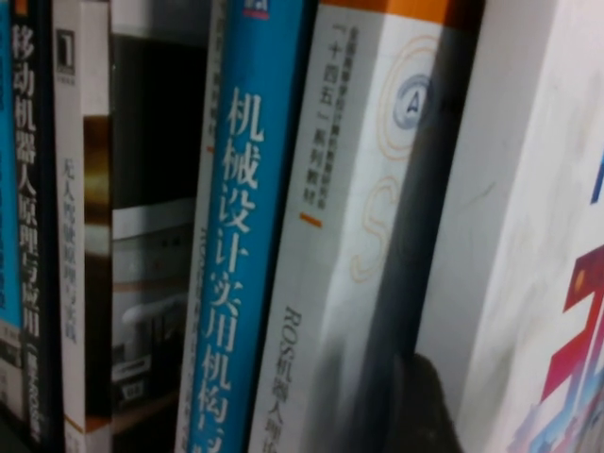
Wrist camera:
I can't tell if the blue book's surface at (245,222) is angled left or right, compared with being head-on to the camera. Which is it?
left
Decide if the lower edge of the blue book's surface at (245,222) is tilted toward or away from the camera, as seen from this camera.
away from the camera
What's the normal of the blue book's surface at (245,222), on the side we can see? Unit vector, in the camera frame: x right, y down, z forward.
x=-0.52, y=0.23, z=-0.82
